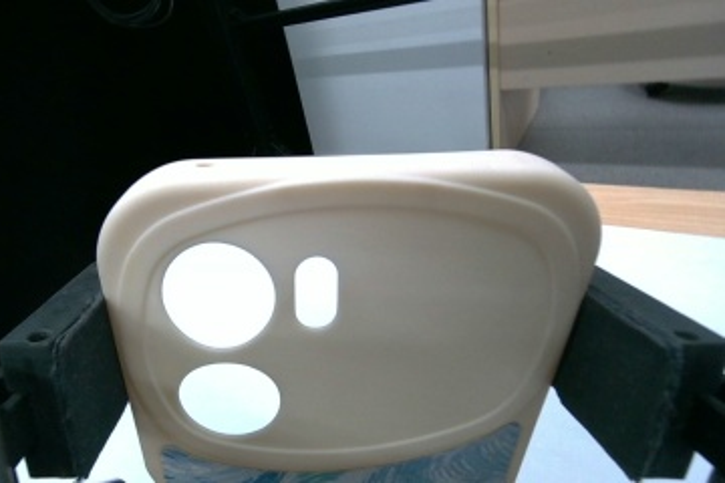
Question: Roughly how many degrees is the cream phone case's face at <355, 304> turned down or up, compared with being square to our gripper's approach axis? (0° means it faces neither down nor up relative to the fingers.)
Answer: 3° down

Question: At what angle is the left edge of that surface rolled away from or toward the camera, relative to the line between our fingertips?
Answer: 1° away

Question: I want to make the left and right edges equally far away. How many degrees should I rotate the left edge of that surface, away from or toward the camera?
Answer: turn it 7° away from the camera

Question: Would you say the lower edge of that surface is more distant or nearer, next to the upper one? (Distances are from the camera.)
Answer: more distant

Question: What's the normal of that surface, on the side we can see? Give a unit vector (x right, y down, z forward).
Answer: [0.13, 0.36, -0.93]

